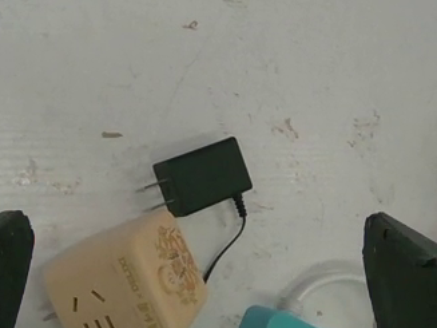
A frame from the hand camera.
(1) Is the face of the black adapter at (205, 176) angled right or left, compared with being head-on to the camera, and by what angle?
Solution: 26 deg right
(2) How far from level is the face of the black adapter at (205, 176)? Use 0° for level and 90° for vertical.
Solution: 1 deg
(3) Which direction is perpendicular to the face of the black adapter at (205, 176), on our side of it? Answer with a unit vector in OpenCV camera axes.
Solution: (0.45, -0.11, -0.89)
